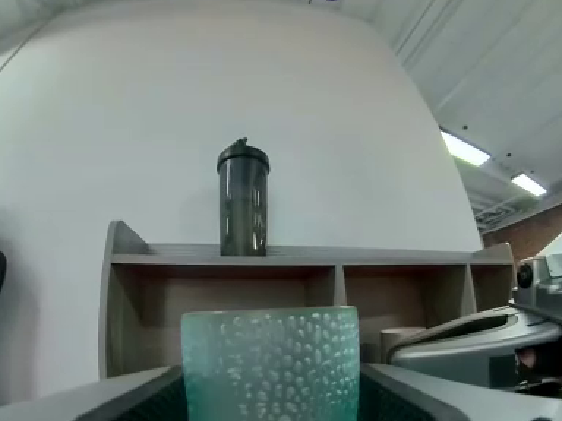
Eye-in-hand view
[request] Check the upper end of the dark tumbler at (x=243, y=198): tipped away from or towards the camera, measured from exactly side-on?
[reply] away
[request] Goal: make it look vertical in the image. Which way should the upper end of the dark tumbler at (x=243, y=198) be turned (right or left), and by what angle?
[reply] turn it 2° left
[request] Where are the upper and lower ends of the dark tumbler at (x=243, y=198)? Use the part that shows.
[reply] (x=245, y=139) and (x=242, y=255)
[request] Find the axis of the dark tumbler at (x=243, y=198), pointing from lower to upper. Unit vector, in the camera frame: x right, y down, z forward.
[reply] [-0.02, -0.94, 0.34]
